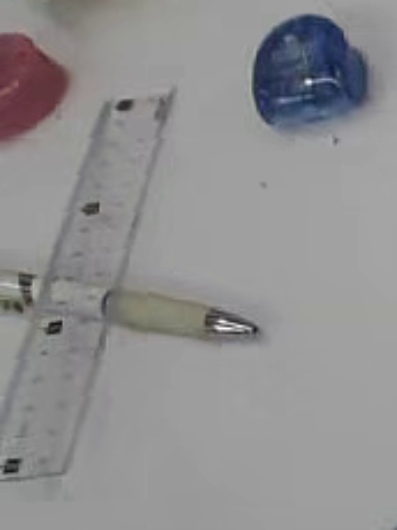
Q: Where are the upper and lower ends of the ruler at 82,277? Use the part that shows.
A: 143,81 and 18,483
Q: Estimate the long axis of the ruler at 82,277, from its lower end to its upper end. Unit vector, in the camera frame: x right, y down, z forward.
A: [0.21, -0.89, 0.40]
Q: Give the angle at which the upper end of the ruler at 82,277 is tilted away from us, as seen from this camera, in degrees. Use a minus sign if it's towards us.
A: 22
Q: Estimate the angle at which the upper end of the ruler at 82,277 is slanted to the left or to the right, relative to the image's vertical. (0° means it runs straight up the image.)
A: Right by 17 degrees.
